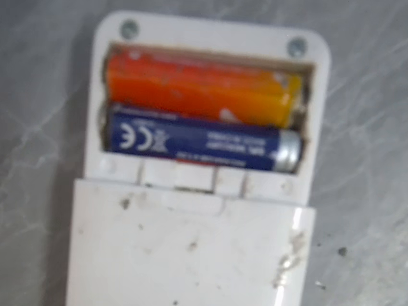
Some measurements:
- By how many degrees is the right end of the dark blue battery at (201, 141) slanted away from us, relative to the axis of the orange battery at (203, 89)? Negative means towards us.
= 1
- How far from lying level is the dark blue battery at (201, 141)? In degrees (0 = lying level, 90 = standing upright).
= 1 deg.
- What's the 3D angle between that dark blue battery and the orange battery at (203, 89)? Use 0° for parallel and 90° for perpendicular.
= 2 deg.
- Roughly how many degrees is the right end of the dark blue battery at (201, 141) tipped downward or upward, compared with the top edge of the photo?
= Down by 8 deg.
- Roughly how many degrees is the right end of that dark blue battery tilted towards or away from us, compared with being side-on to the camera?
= Away by 3 deg.
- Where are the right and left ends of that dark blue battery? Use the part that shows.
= (299, 155) and (106, 127)
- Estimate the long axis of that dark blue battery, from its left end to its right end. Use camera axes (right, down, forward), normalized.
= x=0.99, y=0.15, z=0.05
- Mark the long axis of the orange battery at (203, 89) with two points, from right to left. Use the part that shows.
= (303, 107) and (105, 71)
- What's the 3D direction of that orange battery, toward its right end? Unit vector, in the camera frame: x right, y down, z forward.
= x=0.98, y=0.19, z=0.04
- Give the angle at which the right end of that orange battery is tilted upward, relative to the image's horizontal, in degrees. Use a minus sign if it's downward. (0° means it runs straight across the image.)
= -10
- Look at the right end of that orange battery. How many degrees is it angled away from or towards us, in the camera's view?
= 0 deg.
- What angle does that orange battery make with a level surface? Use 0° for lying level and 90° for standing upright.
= 0 deg.
